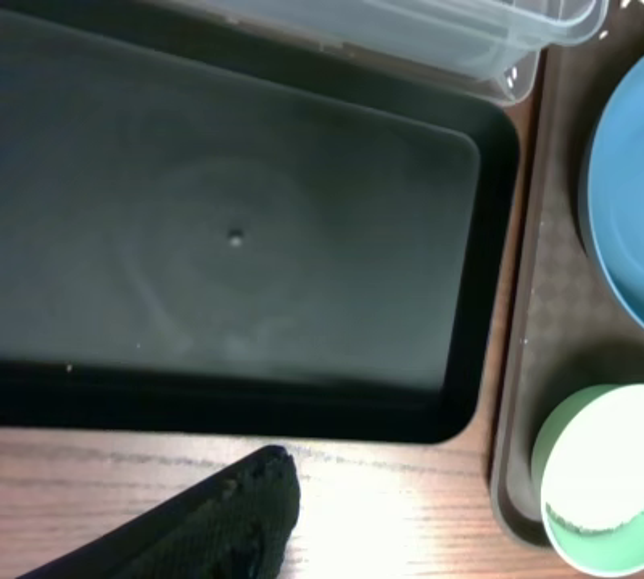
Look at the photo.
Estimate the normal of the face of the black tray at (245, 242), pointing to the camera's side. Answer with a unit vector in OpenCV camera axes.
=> [0.00, 0.07, -1.00]
